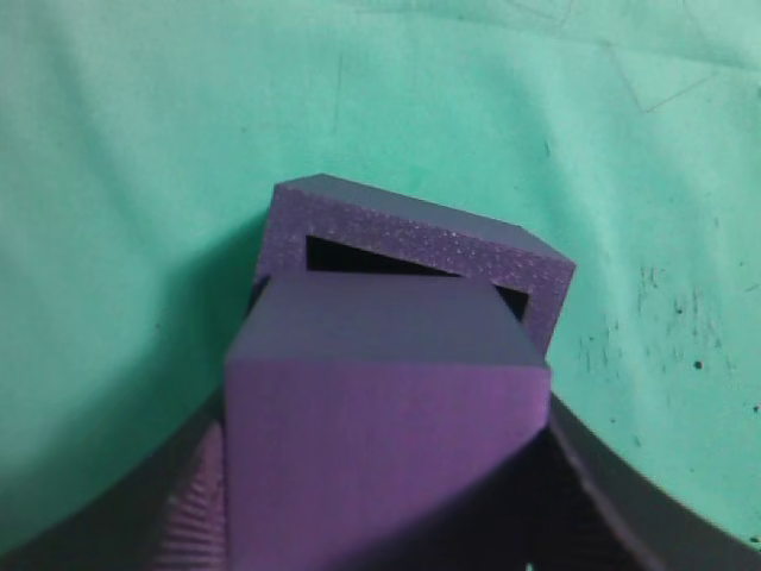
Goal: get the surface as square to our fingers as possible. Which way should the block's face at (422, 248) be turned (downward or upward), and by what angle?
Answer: turn it 12° downward
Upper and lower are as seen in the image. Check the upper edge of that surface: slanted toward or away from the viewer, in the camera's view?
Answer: toward the viewer
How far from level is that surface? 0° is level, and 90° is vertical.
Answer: 5°
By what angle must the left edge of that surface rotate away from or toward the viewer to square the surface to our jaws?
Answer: turn it 5° toward the viewer
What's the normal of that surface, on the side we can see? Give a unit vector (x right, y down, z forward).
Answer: x=-0.07, y=0.26, z=-0.96
